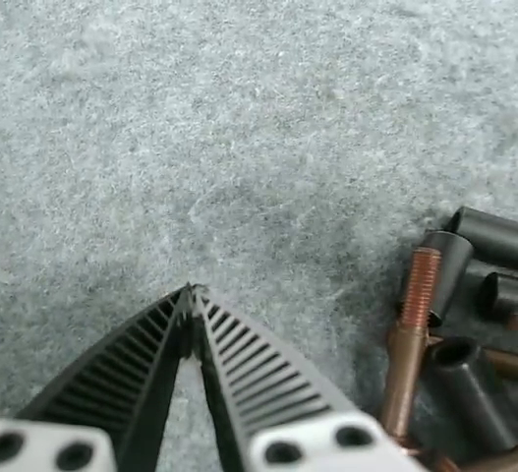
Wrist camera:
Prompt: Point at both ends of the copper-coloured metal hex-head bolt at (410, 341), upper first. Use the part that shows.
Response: (431, 248) and (389, 438)

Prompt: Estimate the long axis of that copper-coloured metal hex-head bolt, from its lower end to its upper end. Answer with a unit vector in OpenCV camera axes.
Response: [0.26, -0.95, 0.19]

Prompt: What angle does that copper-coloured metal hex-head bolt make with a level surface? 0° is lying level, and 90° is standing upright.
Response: 13 deg

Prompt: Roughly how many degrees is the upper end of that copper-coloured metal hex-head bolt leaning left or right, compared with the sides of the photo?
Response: 12 deg right

